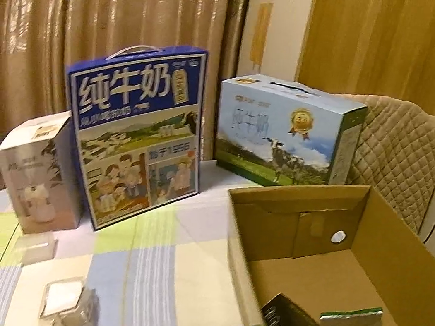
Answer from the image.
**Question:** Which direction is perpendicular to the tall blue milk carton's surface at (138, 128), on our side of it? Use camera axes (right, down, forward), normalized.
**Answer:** x=0.48, y=0.40, z=-0.78

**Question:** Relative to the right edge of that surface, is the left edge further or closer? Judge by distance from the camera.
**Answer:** Closer.

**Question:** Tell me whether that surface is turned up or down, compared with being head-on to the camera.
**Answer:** Down.

